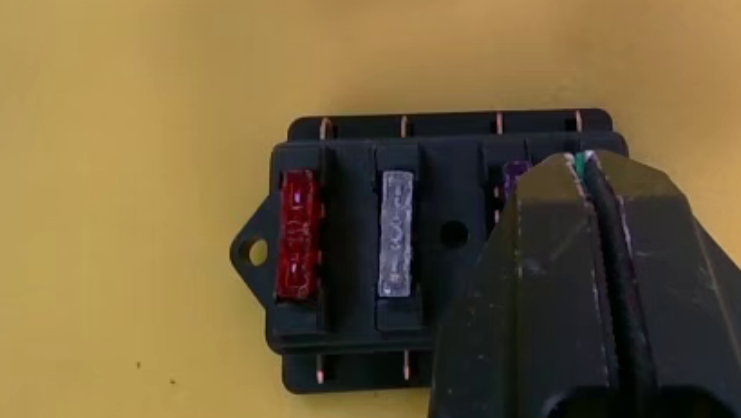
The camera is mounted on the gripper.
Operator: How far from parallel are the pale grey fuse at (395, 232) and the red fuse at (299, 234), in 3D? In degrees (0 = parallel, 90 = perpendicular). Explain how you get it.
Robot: Ends: upper (397, 171); lower (394, 295)
Axis, lower to upper (right, down, forward): (0.03, -0.97, 0.25)
Other ends: upper (302, 170); lower (296, 299)
Other axis, lower to upper: (0.01, -0.98, 0.21)
Result: 3 degrees
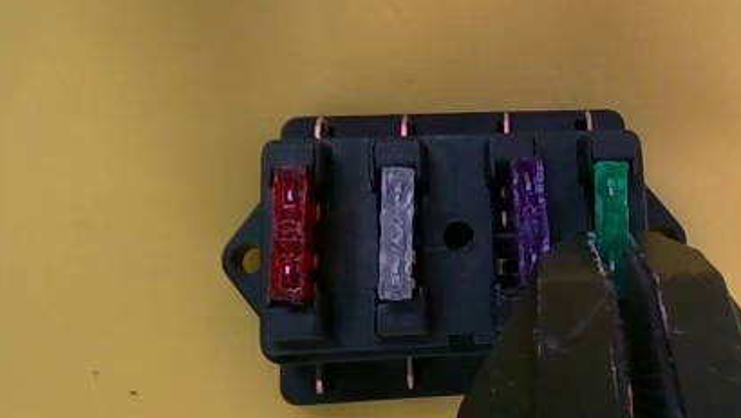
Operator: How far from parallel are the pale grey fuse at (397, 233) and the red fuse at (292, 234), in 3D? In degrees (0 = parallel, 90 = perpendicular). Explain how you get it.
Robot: Ends: lower (395, 301); upper (399, 167)
Axis, upper to lower (right, down, forward): (-0.04, 0.98, -0.21)
Other ends: upper (294, 165); lower (291, 305)
Other axis, lower to upper: (0.00, -0.98, 0.19)
Result: 2 degrees
